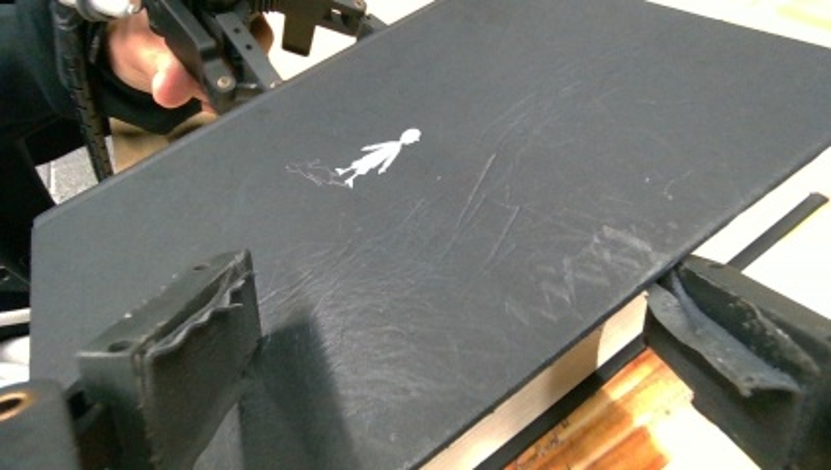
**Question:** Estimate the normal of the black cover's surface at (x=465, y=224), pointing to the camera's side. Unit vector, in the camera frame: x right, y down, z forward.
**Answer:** [-0.21, -0.58, -0.79]

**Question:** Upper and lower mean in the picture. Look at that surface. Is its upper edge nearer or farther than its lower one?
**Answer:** Farther

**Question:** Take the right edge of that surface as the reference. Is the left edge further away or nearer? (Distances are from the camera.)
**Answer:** Further away

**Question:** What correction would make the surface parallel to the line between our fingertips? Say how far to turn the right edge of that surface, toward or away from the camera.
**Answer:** Turn it 13 degrees away from the camera

